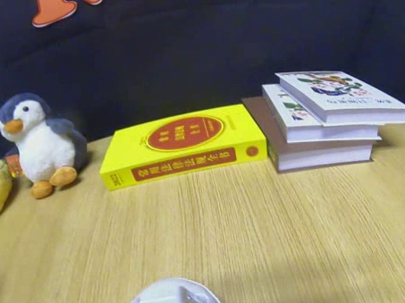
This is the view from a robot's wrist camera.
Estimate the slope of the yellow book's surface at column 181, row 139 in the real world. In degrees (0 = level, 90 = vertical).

2°

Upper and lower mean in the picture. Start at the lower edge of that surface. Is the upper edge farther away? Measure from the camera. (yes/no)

yes

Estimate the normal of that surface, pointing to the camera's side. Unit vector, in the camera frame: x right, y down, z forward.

(-0.18, -0.85, -0.50)

